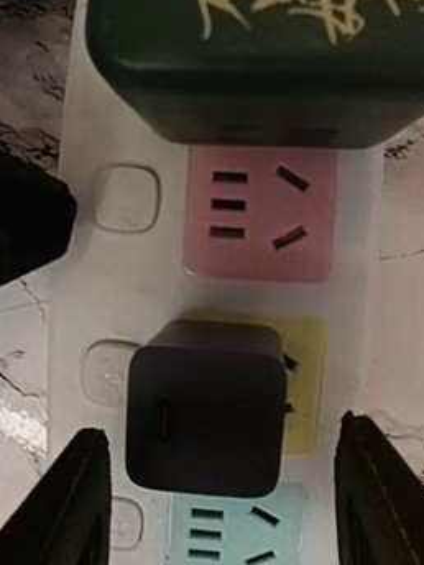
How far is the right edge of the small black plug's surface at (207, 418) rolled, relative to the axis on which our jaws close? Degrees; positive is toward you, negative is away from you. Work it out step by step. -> Normal (right, down, forward): (-0.10, 0.07, -0.99)
Line between the fingertips: (1.00, -0.01, 0.00)
Result: 6
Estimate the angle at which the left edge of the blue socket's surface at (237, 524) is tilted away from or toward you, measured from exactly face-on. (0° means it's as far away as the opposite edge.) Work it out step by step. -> Normal (right, down, forward): (-0.07, 0.10, -0.99)
Result: 2° away
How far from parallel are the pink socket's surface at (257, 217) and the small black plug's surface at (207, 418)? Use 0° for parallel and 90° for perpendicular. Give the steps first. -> Normal (right, down, forward): (-0.07, 0.10, -0.99)
Other normal: (-0.10, 0.07, -0.99)
Result: 3°
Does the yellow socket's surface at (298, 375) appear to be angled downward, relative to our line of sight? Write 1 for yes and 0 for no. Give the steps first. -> Normal (right, down, forward): (-0.07, 0.10, -0.99)
Result: 1
